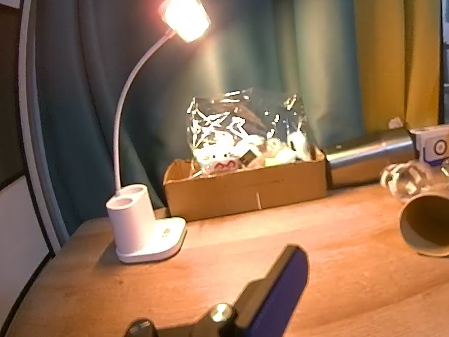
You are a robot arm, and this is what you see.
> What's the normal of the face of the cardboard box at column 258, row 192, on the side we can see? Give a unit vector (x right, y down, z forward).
x=-0.03, y=0.29, z=-0.96
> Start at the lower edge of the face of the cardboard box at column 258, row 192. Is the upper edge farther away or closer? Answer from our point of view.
Closer.
